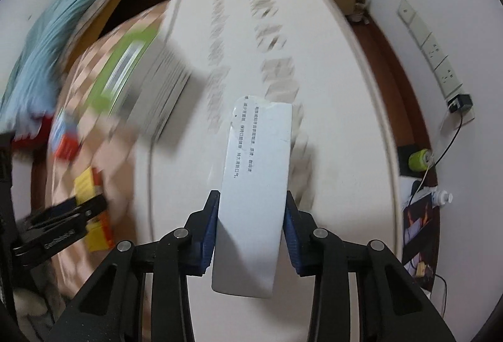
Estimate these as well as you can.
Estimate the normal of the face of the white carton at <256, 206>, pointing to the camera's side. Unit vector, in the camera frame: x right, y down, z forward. [0.01, -0.14, -0.99]
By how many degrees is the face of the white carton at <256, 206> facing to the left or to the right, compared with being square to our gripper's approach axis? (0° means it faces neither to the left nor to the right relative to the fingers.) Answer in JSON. {"direction": "none", "degrees": 0}
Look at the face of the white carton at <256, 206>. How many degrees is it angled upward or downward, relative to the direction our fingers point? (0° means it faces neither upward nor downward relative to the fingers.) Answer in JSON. {"direction": "up", "degrees": 30}
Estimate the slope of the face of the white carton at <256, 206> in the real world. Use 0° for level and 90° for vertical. 11 degrees.
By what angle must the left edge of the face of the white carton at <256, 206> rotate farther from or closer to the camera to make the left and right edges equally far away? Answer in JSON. {"turn": "farther", "degrees": 2}
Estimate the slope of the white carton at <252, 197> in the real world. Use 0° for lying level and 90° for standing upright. 2 degrees.
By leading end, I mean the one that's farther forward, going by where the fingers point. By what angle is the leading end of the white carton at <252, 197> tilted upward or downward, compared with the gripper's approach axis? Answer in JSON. {"direction": "up", "degrees": 60}
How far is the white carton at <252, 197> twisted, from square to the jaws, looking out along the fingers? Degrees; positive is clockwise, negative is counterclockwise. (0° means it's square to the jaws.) 7
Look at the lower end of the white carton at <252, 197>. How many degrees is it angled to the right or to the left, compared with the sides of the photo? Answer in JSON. {"direction": "left", "degrees": 6}
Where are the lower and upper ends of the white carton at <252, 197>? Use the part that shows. <240, 296> and <262, 97>
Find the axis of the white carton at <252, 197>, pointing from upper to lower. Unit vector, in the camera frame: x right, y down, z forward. [-0.11, 0.99, -0.14]
